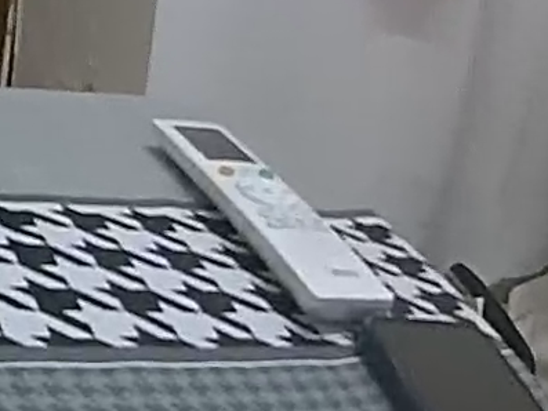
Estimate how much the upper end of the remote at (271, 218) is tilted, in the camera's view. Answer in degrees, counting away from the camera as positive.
49
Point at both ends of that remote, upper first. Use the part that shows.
(160, 112) and (373, 331)
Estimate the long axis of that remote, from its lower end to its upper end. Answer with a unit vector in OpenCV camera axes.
(-0.51, -0.45, 0.74)
